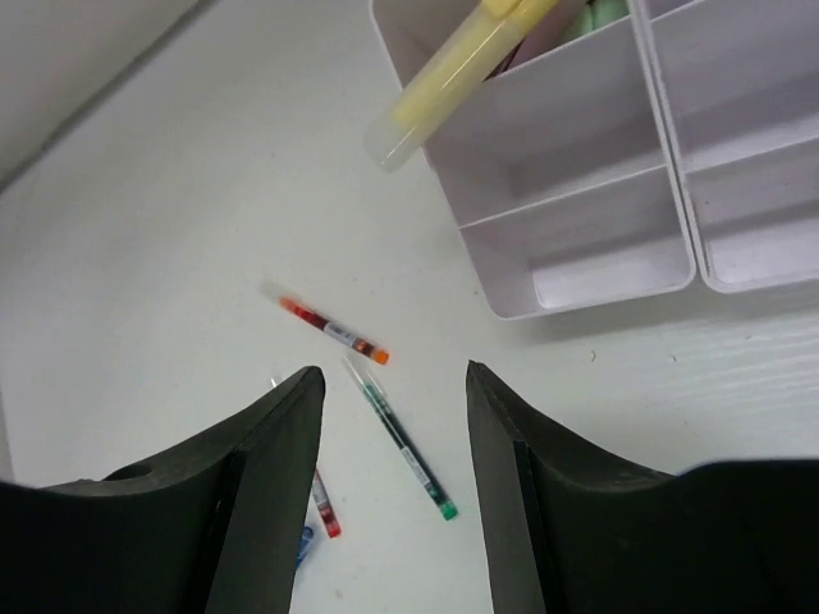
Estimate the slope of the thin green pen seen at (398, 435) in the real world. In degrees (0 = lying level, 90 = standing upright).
2 deg

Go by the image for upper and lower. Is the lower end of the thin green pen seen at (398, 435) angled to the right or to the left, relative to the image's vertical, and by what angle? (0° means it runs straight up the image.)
Right by 32 deg

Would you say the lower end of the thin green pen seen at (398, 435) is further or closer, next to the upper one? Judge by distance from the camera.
Closer

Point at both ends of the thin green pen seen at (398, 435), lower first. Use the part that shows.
(452, 519) and (349, 355)

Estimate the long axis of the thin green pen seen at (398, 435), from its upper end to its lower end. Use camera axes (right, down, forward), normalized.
(0.54, 0.77, -0.35)

